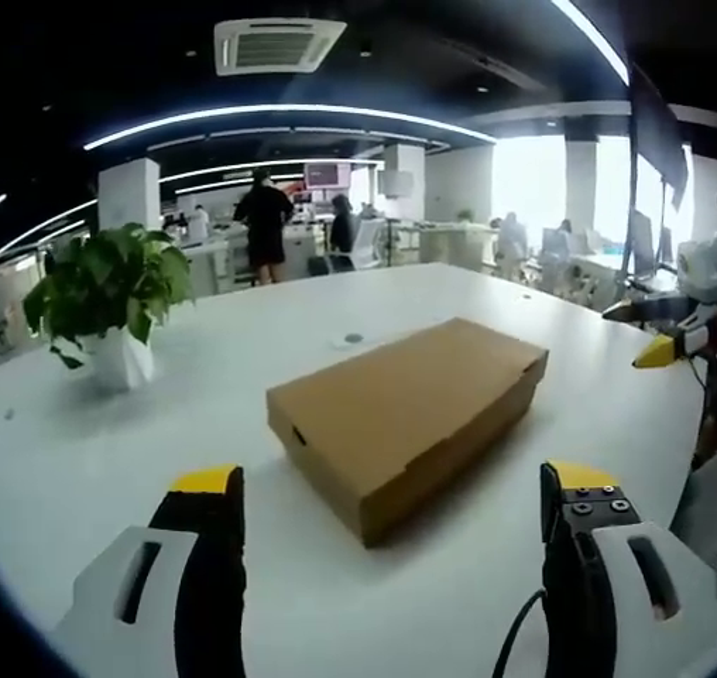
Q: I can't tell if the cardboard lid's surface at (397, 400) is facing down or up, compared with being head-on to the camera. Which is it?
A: Up
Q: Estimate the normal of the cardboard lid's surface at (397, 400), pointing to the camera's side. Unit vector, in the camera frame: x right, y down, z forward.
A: (-0.04, -0.90, -0.44)
